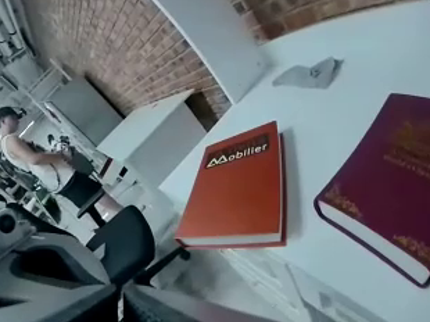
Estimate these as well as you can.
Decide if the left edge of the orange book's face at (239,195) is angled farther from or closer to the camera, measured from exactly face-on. farther
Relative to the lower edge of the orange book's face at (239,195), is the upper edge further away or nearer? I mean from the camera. further away
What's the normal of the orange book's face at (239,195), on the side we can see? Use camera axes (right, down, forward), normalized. x=-0.50, y=-0.69, z=-0.53
